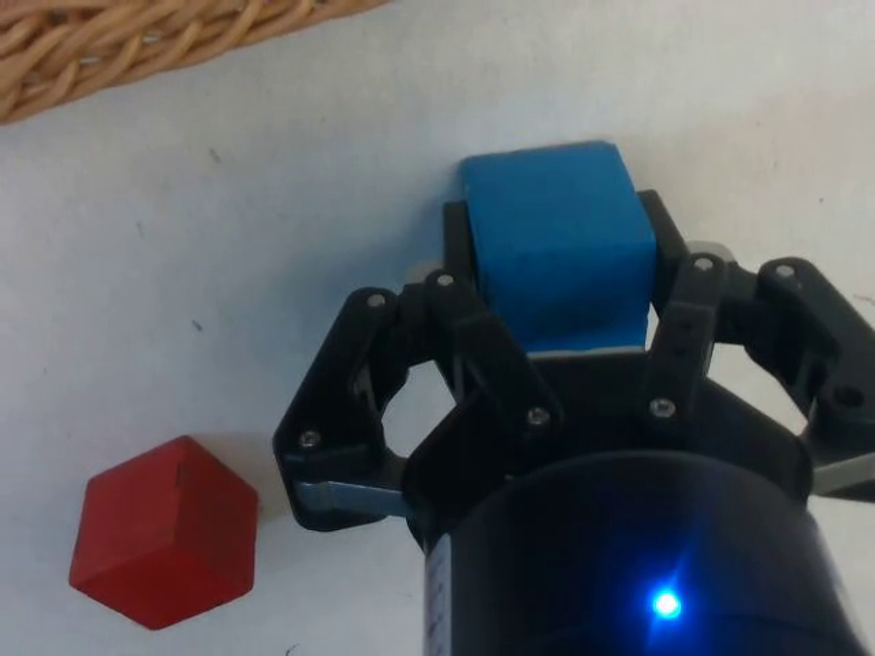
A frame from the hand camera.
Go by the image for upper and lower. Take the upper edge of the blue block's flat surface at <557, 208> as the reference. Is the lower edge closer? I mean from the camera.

Yes.

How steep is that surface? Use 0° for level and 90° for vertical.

82°.

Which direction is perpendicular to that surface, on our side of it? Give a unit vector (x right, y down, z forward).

(-0.14, -0.80, -0.59)

